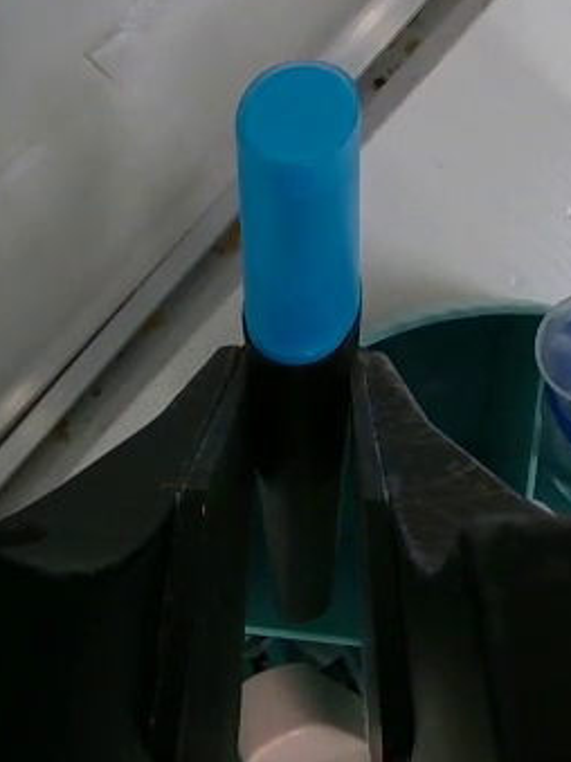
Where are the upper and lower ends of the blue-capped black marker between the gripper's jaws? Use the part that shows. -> <301, 63> and <300, 621>
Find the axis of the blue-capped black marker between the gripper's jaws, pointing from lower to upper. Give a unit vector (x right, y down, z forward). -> x=-0.01, y=-0.67, z=-0.75
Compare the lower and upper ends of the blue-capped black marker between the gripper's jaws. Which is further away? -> Lower.
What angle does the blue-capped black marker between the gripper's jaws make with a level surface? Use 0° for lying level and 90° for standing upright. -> 40°.
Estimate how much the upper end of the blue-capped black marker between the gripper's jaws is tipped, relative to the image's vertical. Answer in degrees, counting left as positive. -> 0
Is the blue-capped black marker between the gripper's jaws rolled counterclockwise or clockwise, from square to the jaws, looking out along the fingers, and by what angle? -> Clockwise by 2°.
